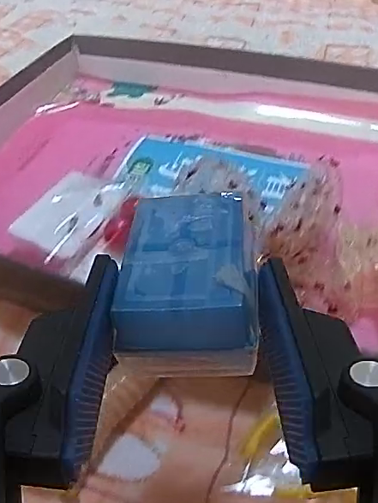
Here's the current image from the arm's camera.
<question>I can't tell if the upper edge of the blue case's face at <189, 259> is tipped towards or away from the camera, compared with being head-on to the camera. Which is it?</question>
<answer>away</answer>
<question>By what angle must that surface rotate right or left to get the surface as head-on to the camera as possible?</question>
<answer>turn it 10° right</answer>
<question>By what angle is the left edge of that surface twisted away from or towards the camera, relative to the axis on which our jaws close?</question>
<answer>8° away</answer>
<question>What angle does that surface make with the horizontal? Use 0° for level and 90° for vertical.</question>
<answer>6°</answer>
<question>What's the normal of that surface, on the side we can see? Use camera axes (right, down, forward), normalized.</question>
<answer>(-0.13, -0.69, -0.72)</answer>
